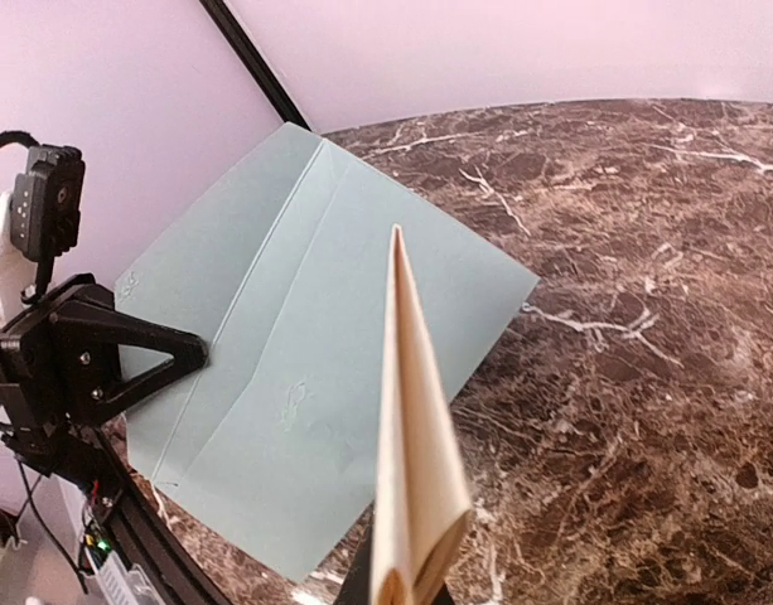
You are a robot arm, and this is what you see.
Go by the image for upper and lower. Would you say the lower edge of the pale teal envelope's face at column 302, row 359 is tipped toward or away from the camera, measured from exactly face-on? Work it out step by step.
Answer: Normal (right, down, forward): [-0.07, 0.16, -0.98]
Result: away
